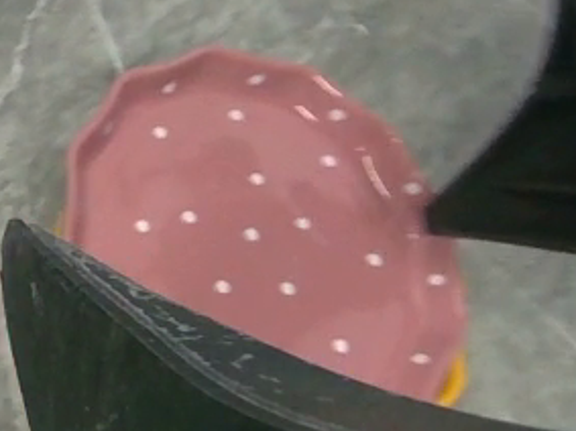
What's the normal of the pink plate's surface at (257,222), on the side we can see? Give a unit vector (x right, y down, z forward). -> (0.56, -0.29, -0.78)
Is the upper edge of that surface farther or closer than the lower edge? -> farther
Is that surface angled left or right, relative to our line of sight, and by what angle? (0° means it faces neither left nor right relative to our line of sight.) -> right by 34°
